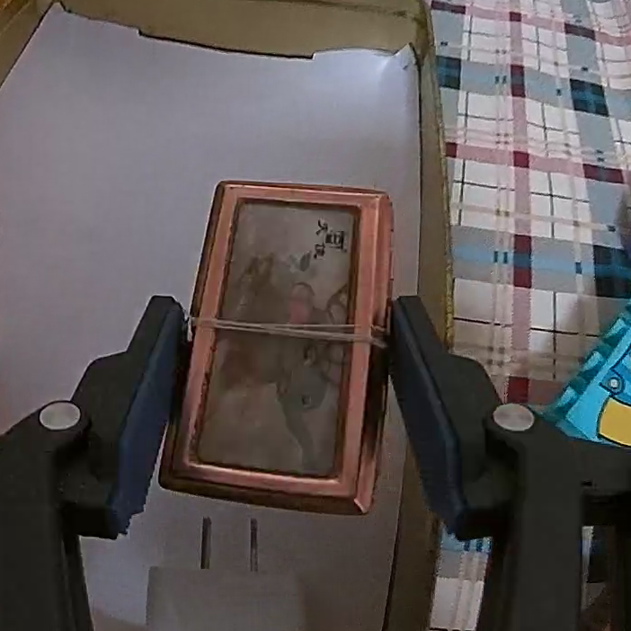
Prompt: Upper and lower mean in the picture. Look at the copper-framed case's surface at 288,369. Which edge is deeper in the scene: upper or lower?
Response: the upper edge

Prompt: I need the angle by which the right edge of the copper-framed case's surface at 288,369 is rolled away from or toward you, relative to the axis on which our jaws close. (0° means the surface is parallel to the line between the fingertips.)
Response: toward me by 7 degrees

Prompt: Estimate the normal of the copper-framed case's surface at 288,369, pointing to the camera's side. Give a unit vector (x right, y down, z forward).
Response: (-0.06, -0.31, -0.95)

